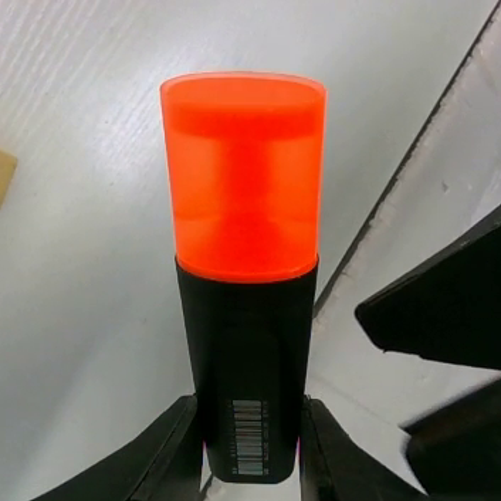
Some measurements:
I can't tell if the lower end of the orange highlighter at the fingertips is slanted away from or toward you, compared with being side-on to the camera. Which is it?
away
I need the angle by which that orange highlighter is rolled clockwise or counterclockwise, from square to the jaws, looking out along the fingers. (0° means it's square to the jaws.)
2 degrees CW
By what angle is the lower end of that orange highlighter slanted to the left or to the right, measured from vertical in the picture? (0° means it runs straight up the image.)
0 degrees
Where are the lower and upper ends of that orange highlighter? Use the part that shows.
(250,483) and (248,72)
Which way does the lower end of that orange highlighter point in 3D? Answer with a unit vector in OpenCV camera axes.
[0.00, 0.84, 0.55]
